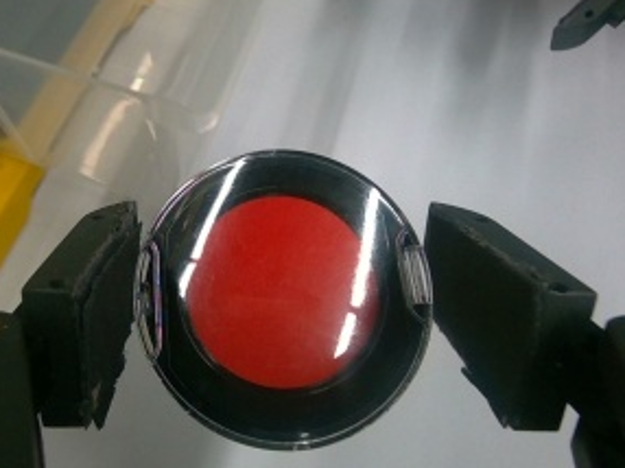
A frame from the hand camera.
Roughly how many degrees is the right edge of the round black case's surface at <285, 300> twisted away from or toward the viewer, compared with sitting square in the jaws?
away from the viewer by 1°
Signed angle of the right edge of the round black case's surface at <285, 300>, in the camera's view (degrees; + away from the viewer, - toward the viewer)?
6
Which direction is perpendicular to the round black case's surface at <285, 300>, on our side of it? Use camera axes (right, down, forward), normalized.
x=0.16, y=-0.25, z=-0.96
